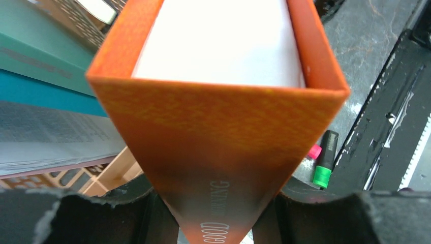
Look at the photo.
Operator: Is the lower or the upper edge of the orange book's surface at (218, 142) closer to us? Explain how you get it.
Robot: Normal (right, down, forward): (-0.07, 0.78, -0.62)
Result: upper
